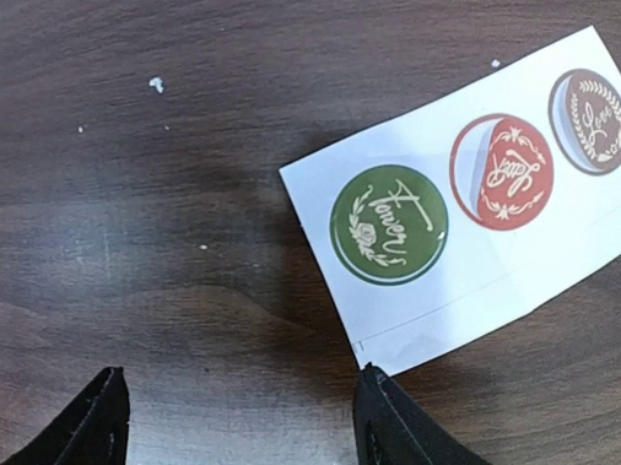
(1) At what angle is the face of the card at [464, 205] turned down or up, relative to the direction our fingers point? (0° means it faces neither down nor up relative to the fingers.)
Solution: 31° up
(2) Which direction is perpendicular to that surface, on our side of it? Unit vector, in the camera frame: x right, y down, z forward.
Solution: (-0.09, 0.02, -1.00)
